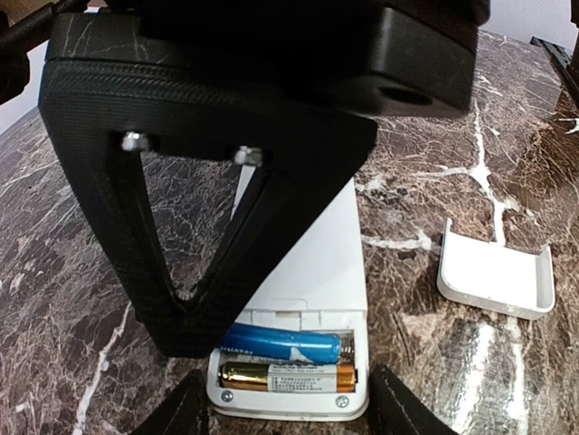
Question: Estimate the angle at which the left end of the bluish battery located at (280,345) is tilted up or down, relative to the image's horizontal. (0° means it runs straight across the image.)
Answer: Up by 9 deg

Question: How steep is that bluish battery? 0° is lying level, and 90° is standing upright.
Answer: 5 deg

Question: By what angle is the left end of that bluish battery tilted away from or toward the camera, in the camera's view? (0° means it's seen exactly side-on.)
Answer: Away by 5 deg

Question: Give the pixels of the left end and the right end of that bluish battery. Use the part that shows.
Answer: (221,334) and (340,352)

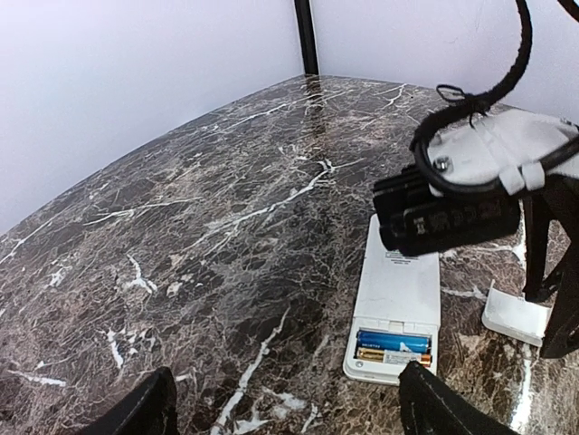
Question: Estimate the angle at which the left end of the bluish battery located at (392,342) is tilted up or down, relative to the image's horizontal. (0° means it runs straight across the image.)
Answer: Up by 5 deg

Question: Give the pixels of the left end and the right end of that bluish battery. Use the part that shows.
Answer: (356,338) and (428,345)

